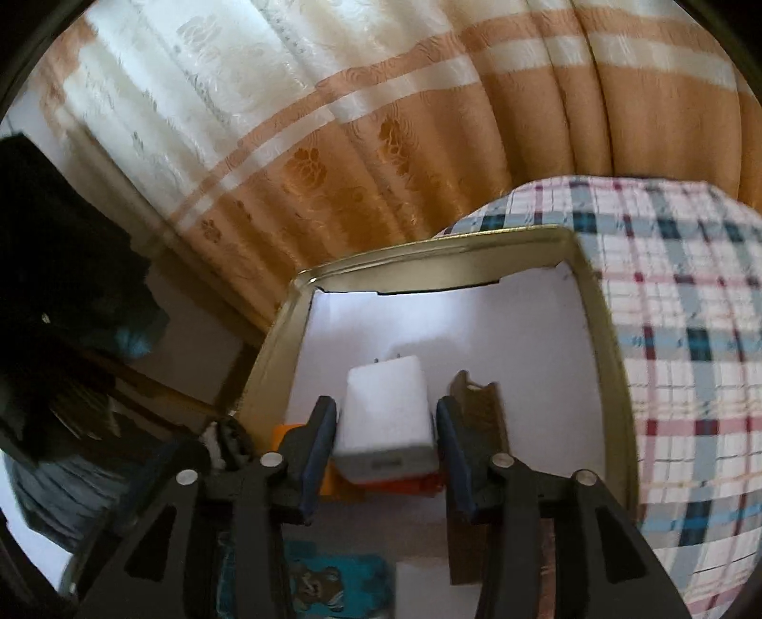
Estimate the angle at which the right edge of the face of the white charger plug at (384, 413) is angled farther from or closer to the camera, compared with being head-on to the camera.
closer by 6°
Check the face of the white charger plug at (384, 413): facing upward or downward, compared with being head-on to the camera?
up
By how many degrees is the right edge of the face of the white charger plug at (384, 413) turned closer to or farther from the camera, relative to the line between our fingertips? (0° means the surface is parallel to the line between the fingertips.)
closer by 4°
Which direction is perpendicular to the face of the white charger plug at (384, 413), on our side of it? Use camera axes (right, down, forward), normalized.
x=-0.08, y=-0.88, z=-0.46
